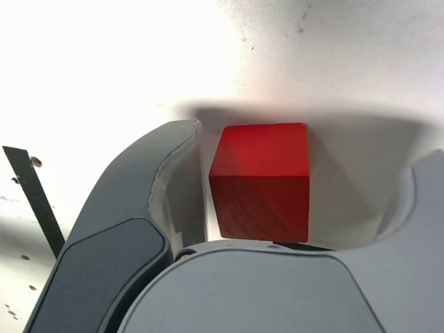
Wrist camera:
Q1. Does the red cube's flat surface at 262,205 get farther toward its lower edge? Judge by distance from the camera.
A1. Yes

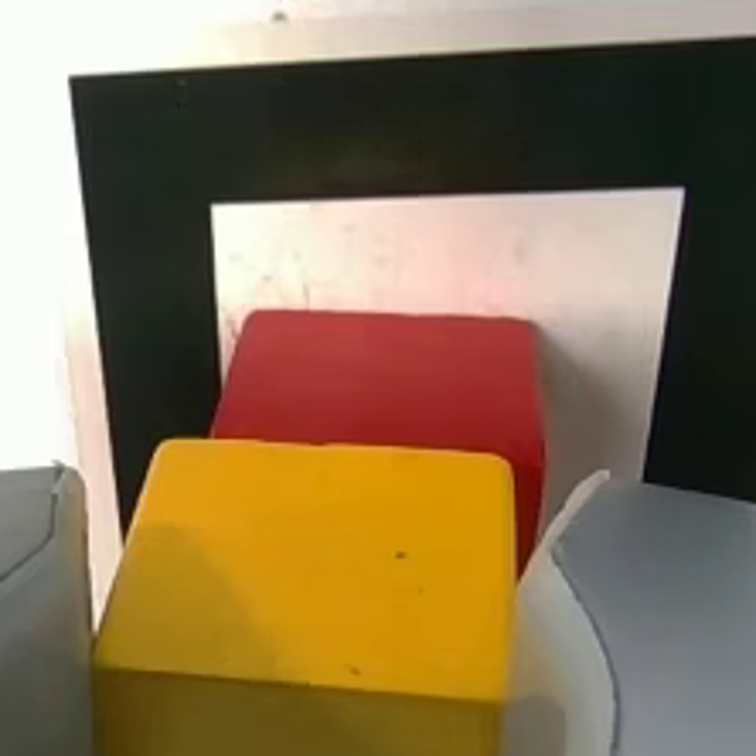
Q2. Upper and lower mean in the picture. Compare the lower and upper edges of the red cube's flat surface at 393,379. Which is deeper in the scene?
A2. Upper

